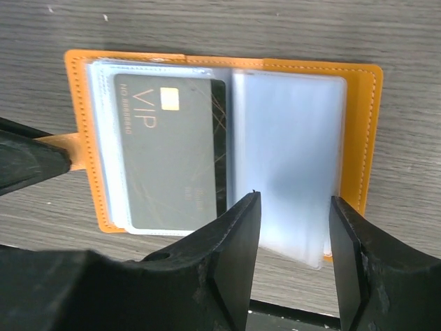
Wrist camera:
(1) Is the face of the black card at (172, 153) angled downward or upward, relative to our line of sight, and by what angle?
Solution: Downward by 18°
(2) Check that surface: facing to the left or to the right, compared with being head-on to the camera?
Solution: To the left
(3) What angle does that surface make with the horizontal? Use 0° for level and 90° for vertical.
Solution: 12°
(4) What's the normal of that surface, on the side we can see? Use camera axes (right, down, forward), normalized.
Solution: x=-0.21, y=0.32, z=-0.92
